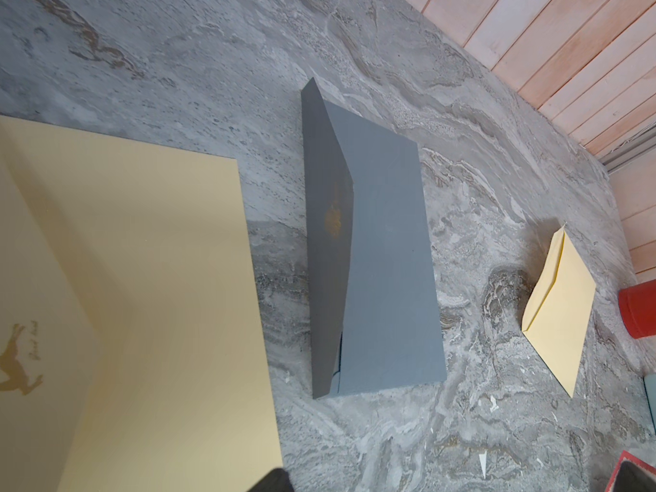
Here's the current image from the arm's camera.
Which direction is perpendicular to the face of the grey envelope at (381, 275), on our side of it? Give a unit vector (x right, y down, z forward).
[0.37, -0.39, -0.84]
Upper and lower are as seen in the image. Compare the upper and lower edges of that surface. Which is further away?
Upper.
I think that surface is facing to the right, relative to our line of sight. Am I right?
Yes.
